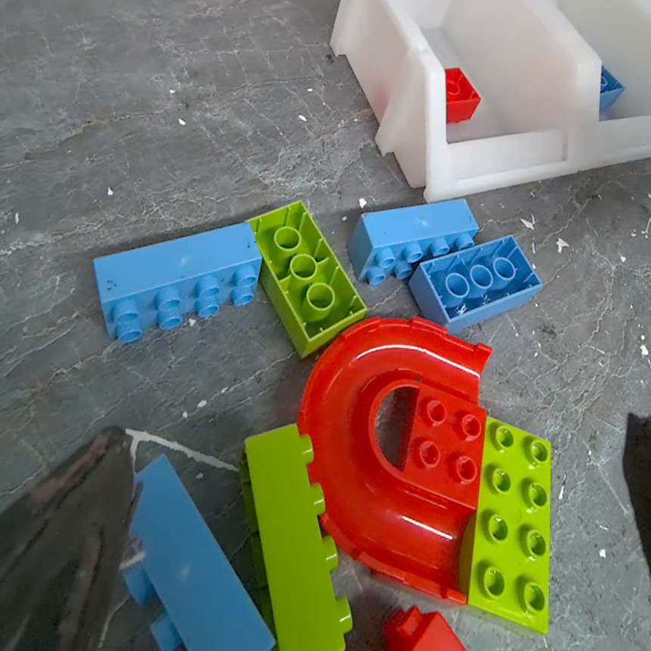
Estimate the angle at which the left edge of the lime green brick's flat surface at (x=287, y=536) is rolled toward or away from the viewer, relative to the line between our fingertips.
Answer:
17 degrees toward the viewer
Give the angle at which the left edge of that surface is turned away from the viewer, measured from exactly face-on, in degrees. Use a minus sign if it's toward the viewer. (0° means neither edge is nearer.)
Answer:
-9
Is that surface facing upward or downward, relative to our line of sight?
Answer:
upward
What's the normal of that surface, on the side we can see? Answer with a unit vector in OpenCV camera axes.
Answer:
(0.21, -0.43, -0.88)
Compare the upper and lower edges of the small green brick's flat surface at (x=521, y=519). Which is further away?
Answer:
the upper edge
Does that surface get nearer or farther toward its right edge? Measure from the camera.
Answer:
farther
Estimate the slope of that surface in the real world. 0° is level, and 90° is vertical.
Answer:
1 degree
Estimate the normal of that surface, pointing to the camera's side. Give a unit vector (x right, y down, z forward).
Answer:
(0.20, -0.43, -0.88)
